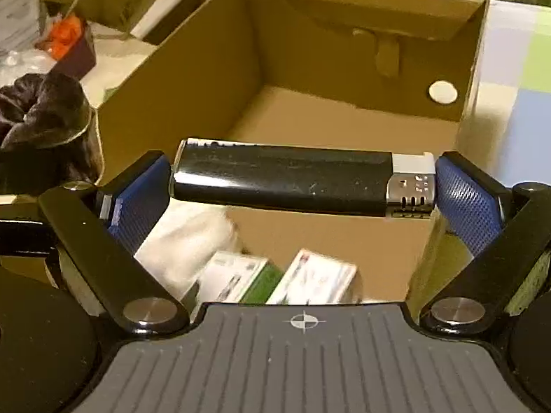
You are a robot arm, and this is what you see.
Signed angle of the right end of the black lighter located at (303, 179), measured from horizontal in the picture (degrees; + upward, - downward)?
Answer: -6
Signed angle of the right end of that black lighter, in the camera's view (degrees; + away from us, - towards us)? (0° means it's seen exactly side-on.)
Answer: -6
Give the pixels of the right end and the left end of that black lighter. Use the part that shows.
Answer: (435, 190) and (172, 162)
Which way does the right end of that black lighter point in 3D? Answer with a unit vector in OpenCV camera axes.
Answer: x=0.98, y=0.12, z=-0.14
